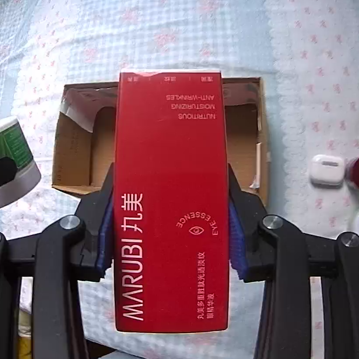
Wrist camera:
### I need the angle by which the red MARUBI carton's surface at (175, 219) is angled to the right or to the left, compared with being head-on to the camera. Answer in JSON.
{"direction": "right", "degrees": 1}

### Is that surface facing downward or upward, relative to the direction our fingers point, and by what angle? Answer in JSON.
{"direction": "up", "degrees": 36}

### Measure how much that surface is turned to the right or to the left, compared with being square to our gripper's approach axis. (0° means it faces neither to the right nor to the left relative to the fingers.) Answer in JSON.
{"direction": "none", "degrees": 0}

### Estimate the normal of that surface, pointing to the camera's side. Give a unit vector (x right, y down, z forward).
x=0.04, y=-0.09, z=-1.00

